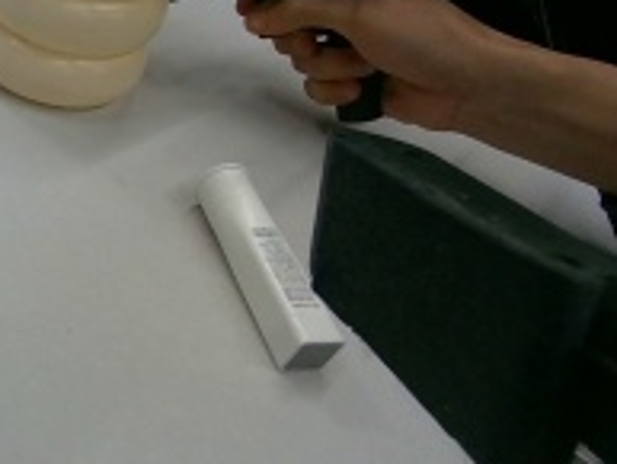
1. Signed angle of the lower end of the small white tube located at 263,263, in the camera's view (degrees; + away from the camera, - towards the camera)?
-31
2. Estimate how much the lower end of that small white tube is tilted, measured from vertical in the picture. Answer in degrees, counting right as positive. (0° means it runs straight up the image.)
29
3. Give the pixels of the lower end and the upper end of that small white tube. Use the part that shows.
319,366 and 211,170
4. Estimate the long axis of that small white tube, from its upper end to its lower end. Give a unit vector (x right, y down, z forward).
(0.43, 0.74, -0.52)
